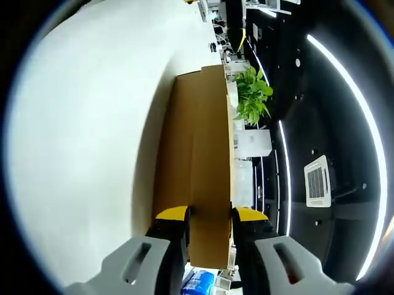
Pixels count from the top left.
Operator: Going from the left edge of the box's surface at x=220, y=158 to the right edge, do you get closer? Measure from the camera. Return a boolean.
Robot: true
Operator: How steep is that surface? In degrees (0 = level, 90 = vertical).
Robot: 83 degrees
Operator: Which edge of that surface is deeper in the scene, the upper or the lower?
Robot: upper
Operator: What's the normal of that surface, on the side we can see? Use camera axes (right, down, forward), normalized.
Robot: [-0.42, -0.36, -0.83]
